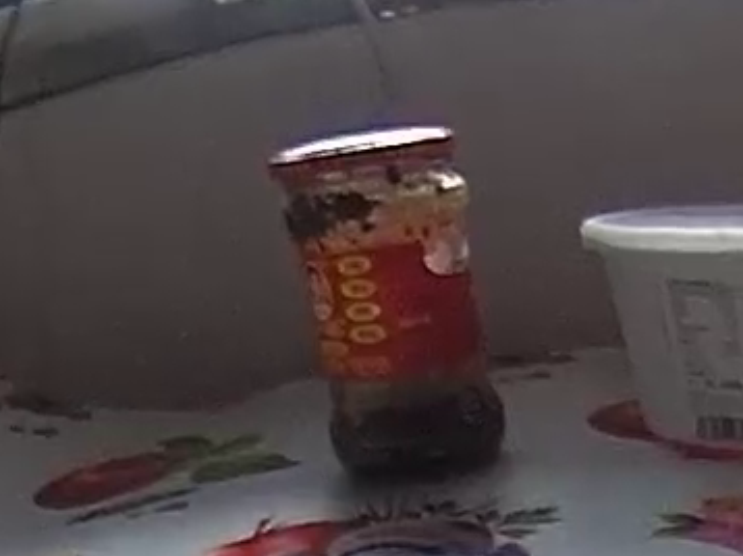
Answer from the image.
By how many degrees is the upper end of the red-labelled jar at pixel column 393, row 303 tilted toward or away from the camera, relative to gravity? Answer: away by 1 deg
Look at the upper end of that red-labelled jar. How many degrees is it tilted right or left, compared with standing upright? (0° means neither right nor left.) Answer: right by 2 deg
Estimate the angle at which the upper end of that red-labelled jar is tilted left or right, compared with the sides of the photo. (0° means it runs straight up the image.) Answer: left by 9 deg
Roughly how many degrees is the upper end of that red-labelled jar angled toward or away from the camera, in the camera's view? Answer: toward by 10 deg
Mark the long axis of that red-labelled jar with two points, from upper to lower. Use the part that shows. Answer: column 364, row 131 and column 420, row 479
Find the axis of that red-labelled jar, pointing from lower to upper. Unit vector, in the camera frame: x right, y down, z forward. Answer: x=-0.15, y=-0.98, z=-0.14
